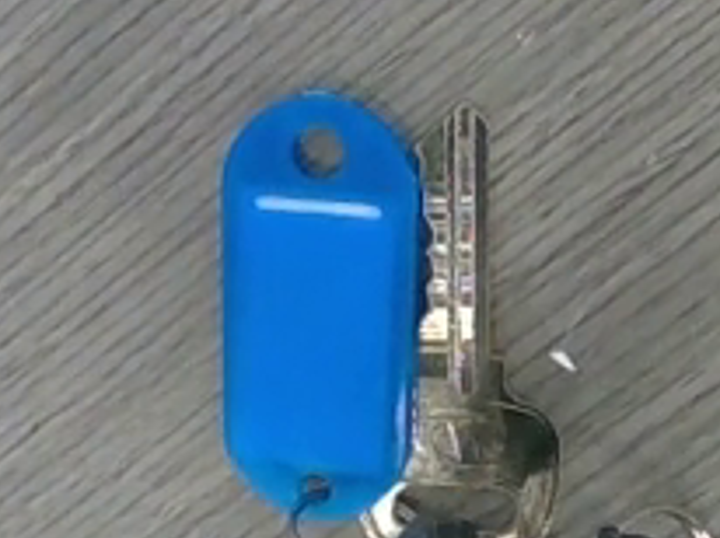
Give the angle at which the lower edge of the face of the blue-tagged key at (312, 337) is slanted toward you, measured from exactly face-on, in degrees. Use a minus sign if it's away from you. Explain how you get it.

Normal (right, down, forward): (-0.22, 0.23, -0.95)
Result: -16

